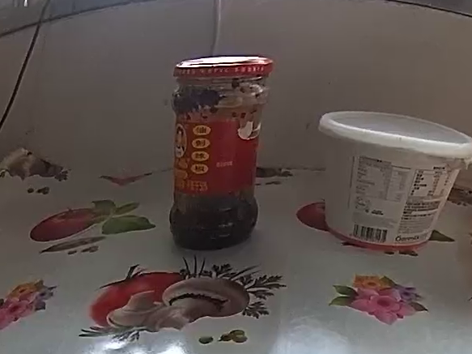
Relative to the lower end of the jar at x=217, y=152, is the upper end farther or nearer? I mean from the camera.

Nearer

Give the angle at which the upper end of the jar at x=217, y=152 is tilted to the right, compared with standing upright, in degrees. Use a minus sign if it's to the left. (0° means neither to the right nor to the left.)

0

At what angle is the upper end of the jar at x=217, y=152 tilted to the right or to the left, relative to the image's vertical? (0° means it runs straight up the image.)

4° right

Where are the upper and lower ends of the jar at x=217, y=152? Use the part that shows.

x=226, y=56 and x=214, y=249

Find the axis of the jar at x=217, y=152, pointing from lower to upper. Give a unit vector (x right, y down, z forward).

(0.01, -0.95, -0.31)

